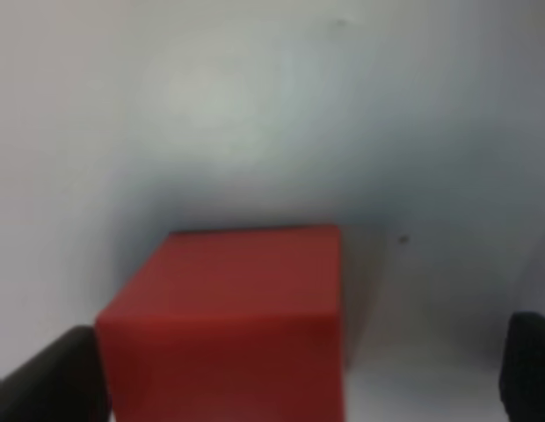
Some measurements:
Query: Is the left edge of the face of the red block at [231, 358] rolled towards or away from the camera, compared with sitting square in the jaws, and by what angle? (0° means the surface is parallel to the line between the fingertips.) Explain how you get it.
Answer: Normal (right, down, forward): (-0.11, 0.33, -0.94)
Line between the fingertips: (1.00, 0.01, 0.01)
Result: 7 deg away.
